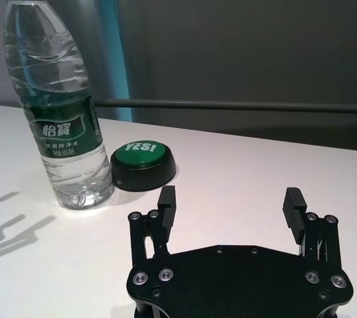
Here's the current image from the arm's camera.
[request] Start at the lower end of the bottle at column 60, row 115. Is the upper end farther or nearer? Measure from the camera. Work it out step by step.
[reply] Ends: upper column 22, row 0; lower column 89, row 207
Axis, lower to upper (right, down, forward): x=-0.08, y=-0.87, z=-0.48
Result: Nearer
